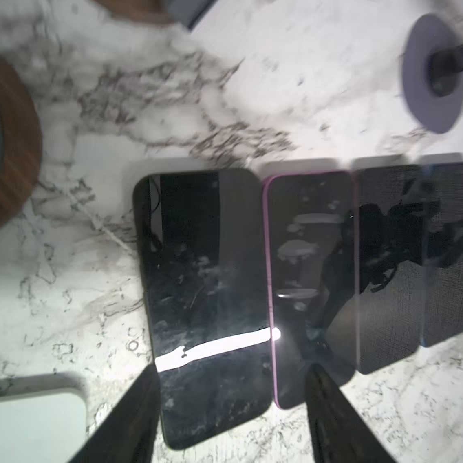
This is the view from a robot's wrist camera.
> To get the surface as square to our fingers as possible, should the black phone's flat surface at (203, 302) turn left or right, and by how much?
Turn it left by 22 deg
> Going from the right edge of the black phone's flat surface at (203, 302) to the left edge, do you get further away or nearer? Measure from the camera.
Nearer
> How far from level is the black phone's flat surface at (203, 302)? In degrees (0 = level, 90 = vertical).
2 deg
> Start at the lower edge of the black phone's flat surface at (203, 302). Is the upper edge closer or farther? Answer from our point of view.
Closer
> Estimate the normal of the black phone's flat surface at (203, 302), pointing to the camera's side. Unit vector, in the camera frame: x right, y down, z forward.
x=0.37, y=0.13, z=-0.92
